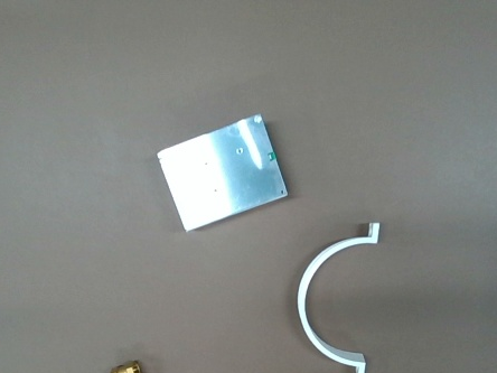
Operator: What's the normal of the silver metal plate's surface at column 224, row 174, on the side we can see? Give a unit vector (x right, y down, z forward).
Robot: [-0.03, -0.03, -1.00]
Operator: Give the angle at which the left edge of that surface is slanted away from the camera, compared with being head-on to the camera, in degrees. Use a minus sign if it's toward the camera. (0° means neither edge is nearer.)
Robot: 5
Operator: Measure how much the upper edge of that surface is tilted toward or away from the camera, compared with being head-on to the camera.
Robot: Away by 3 degrees.
